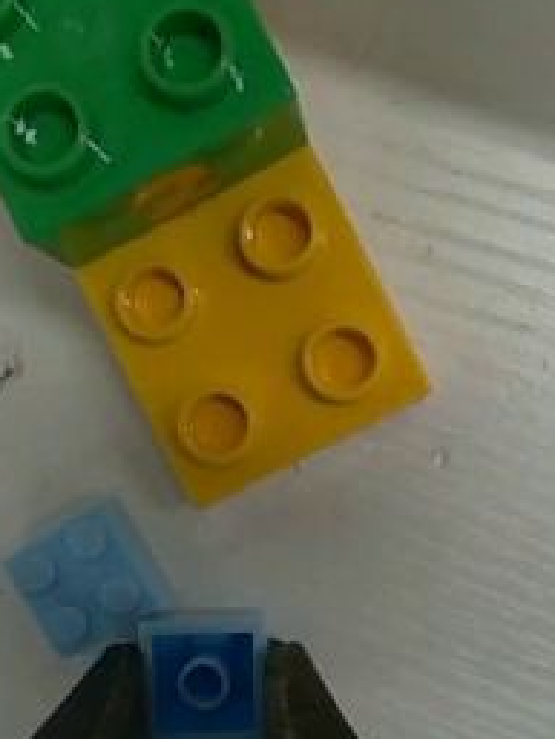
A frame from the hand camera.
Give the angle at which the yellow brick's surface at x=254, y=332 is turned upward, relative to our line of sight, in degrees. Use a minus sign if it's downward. 2
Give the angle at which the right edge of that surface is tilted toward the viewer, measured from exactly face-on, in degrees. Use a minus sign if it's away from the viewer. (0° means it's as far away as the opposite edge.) 5
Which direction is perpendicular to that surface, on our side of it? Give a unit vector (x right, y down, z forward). [-0.06, -0.01, -1.00]
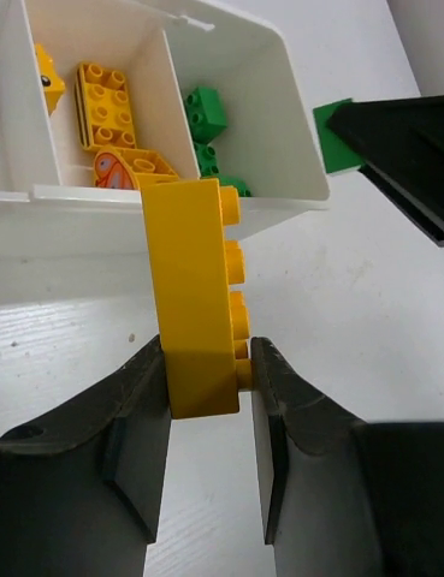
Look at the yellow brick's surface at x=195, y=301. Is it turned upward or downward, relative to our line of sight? downward
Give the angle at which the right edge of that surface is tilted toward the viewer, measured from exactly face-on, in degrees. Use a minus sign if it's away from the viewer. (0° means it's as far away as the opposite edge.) 4
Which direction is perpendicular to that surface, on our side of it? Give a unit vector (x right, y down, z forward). [-0.02, 0.25, -0.97]
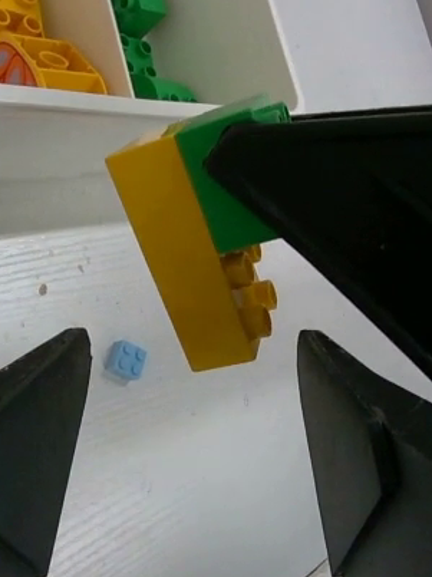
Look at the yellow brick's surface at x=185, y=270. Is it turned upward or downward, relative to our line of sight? downward
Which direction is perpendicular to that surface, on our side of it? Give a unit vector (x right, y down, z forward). [-0.20, 0.47, -0.86]
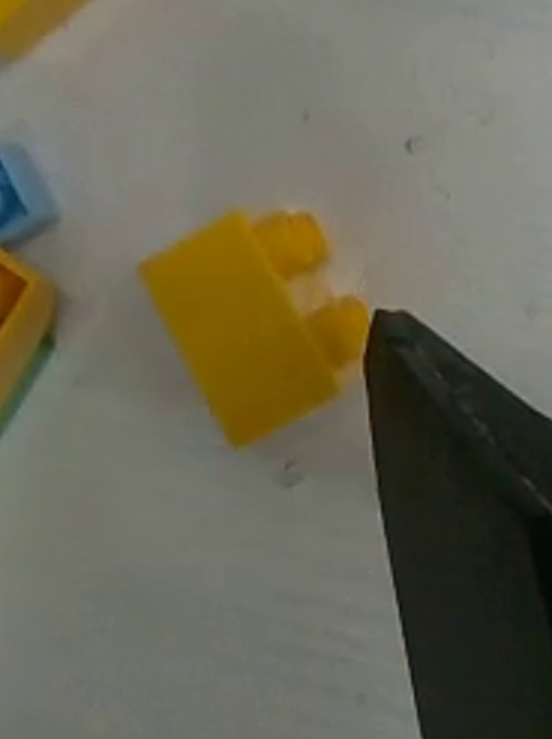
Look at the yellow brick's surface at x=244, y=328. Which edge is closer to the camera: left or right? the right edge
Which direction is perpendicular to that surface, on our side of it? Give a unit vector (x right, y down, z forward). [-0.17, 0.11, -0.98]
